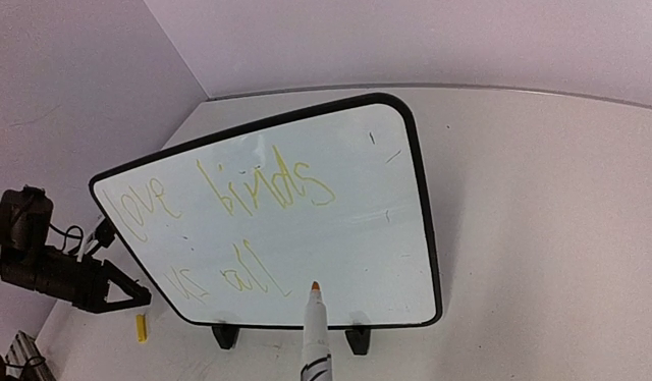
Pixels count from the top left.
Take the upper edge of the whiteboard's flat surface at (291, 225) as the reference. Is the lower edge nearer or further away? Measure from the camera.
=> further away
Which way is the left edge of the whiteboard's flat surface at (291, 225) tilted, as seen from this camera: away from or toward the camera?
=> away
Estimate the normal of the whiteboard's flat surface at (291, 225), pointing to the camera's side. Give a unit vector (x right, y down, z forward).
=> x=-0.20, y=0.55, z=-0.81
